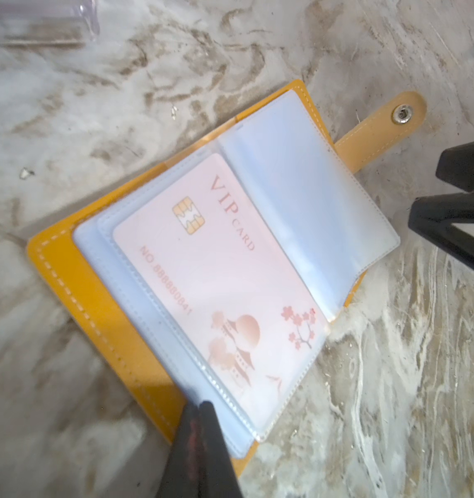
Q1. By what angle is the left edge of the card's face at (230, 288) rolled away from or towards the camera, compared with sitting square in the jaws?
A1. 27 degrees towards the camera

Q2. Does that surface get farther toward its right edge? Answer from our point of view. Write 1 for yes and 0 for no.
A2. 1

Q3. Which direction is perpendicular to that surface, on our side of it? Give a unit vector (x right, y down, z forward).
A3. (0.58, -0.19, -0.79)

